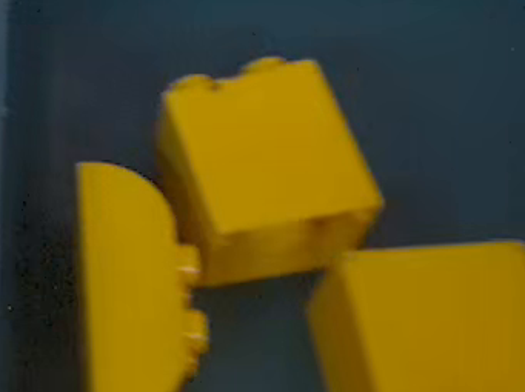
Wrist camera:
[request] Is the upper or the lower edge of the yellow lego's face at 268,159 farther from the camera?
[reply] upper
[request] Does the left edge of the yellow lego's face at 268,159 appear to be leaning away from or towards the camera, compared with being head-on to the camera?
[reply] towards
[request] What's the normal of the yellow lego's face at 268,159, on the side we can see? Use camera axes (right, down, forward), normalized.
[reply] (0.15, -0.45, -0.88)
